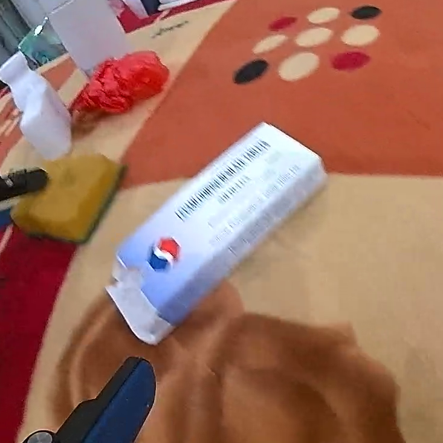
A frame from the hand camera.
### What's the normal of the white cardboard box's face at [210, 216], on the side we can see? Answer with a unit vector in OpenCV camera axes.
[-0.33, -0.52, -0.79]

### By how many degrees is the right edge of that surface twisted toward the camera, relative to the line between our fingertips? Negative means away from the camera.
9

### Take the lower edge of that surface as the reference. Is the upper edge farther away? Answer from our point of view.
Yes.

